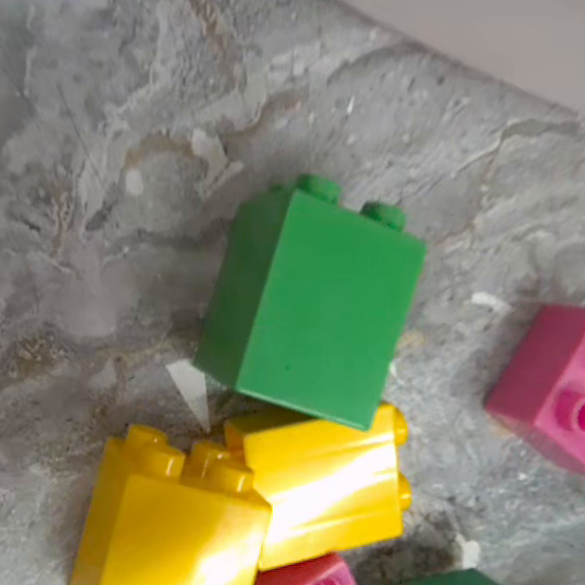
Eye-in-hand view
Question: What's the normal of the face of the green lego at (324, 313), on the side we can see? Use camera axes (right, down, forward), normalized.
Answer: x=0.38, y=0.06, z=-0.92

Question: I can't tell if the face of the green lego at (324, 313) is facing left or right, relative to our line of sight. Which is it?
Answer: Right

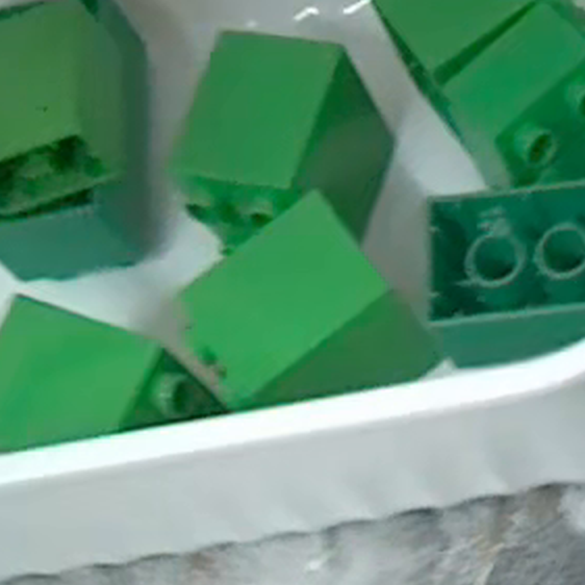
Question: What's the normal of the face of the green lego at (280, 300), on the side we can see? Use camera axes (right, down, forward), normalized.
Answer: x=-0.45, y=-0.48, z=-0.76

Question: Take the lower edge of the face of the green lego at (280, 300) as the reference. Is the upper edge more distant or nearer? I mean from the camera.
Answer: More distant

